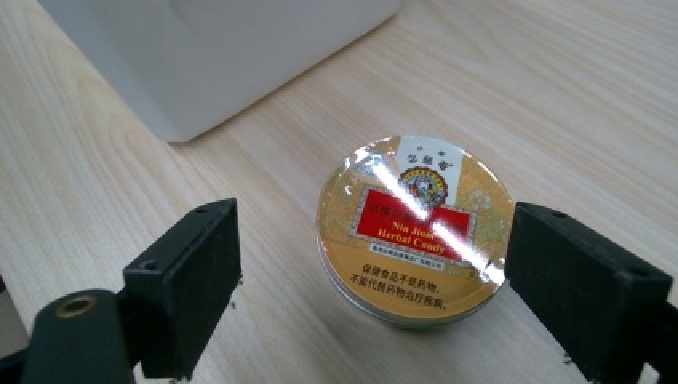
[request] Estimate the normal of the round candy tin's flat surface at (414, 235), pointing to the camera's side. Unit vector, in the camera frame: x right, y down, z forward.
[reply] [-0.02, -0.48, -0.88]
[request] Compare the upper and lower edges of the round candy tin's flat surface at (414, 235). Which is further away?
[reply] the upper edge
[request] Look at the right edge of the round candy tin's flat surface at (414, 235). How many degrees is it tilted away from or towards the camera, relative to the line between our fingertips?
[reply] towards the camera by 2 deg
